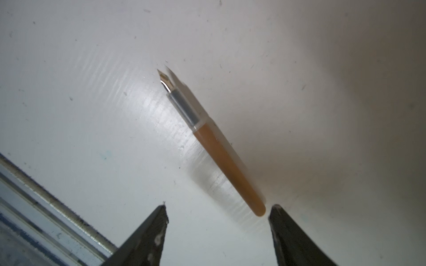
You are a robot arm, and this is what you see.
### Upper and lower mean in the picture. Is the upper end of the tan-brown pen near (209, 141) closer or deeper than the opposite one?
Closer.

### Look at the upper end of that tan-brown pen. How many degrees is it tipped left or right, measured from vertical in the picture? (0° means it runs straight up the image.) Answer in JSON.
{"direction": "left", "degrees": 36}

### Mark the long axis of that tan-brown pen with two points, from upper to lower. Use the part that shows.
(158, 70) and (263, 214)

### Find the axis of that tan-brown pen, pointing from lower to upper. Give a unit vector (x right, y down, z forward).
x=-0.61, y=-0.78, z=-0.13

